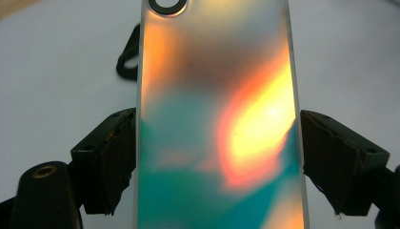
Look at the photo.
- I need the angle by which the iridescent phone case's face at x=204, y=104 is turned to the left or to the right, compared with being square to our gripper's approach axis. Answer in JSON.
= {"direction": "right", "degrees": 1}
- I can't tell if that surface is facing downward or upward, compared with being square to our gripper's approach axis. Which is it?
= up
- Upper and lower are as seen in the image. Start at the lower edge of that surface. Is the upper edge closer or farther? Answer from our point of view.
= farther
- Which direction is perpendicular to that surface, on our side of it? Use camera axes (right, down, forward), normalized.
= x=0.03, y=-0.17, z=-0.98
